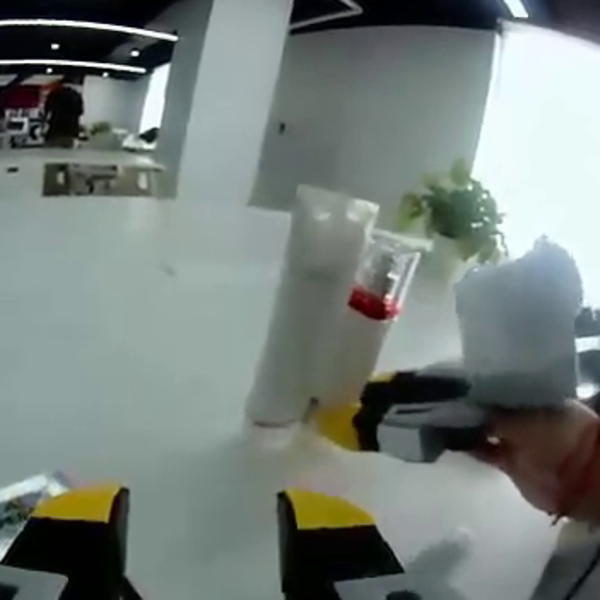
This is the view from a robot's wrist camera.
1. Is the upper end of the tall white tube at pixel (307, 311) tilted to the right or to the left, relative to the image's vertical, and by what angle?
17 degrees right
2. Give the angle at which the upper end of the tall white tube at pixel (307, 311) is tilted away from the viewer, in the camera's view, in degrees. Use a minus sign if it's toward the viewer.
-23
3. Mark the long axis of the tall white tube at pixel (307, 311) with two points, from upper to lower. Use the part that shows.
(338, 193) and (268, 427)
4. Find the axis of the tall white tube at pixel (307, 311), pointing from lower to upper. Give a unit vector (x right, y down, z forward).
[0.27, -0.91, -0.33]
